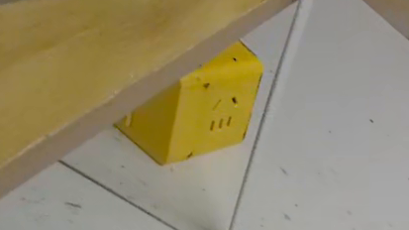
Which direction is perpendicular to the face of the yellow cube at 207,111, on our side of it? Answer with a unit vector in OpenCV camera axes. x=0.62, y=0.57, z=-0.53
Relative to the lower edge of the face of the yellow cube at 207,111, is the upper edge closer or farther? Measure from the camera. closer
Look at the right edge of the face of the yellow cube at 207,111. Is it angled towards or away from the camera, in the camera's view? away
